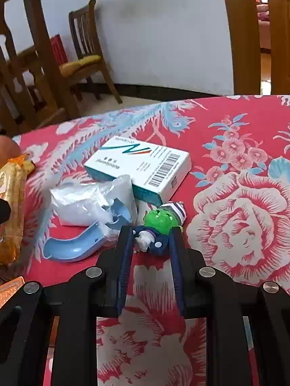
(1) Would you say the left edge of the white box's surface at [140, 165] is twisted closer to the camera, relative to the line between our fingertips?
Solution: no
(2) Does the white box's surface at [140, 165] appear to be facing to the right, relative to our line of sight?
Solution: no
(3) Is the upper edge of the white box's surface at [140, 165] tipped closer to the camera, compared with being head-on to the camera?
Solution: no
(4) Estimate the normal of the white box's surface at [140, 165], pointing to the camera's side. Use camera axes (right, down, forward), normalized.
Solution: x=-0.23, y=-0.62, z=-0.75
